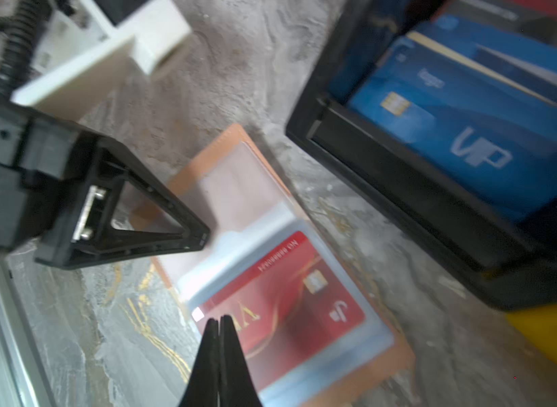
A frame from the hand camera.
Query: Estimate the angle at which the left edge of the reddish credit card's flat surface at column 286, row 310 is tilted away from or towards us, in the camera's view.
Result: 1° away
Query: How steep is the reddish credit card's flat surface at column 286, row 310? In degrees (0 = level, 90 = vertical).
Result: 2°
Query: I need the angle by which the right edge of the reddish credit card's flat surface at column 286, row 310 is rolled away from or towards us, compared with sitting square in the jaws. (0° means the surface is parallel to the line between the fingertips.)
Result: 17° towards
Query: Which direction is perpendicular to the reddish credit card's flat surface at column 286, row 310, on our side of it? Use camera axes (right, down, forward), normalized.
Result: x=-0.03, y=-0.16, z=-0.99
